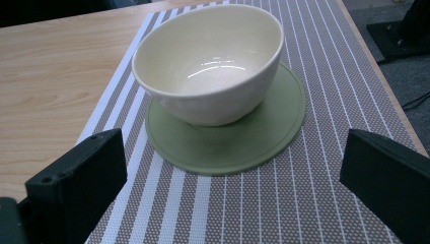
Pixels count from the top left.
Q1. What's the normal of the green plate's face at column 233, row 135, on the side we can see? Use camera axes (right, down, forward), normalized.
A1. [-0.19, -0.60, -0.77]

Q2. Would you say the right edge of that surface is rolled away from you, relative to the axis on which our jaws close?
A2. Nope.

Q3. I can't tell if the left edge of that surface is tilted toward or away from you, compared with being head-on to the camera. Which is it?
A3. Away.

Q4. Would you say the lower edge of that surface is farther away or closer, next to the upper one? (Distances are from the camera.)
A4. Closer.

